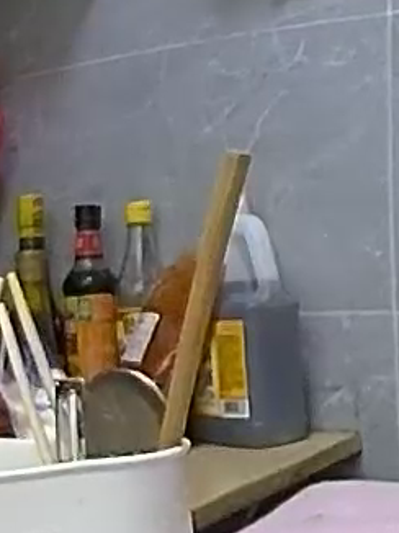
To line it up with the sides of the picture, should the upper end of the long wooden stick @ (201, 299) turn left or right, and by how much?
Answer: Turn it left by 13 deg.
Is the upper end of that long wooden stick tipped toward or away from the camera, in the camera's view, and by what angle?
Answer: Toward by 19 deg.
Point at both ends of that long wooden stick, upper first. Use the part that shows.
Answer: (238, 149) and (170, 452)
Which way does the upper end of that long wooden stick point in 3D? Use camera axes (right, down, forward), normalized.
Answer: (0.22, -0.93, -0.29)
